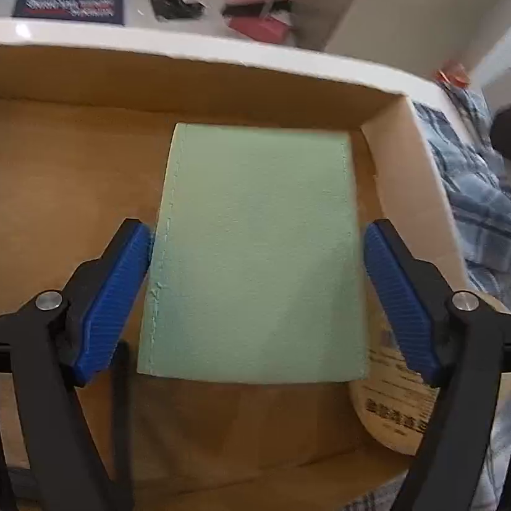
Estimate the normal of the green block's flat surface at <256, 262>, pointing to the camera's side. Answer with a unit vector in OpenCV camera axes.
x=0.03, y=-0.33, z=-0.94
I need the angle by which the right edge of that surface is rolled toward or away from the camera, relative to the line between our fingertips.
1° away.
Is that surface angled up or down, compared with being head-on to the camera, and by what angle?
18° up.
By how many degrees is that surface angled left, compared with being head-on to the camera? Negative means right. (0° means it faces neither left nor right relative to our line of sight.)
-2
